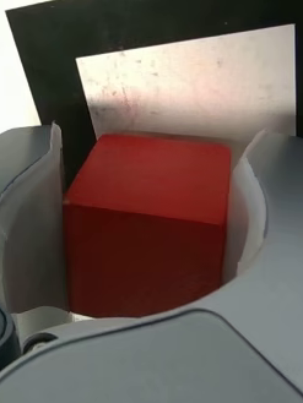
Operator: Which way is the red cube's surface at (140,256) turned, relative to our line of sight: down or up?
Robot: Down
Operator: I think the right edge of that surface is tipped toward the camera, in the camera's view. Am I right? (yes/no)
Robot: Yes
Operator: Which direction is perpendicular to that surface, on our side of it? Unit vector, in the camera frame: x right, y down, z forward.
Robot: x=-0.14, y=0.42, z=-0.90
